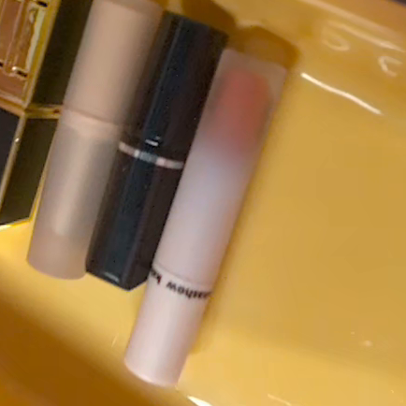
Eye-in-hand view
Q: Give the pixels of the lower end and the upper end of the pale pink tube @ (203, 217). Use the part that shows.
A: (147, 381) and (256, 58)
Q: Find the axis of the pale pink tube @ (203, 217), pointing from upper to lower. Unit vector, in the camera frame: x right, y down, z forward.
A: x=-0.34, y=0.93, z=0.15
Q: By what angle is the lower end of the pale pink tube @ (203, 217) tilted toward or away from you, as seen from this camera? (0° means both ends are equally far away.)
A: Away by 10 deg
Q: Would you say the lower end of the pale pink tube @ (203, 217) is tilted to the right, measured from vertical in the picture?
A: No
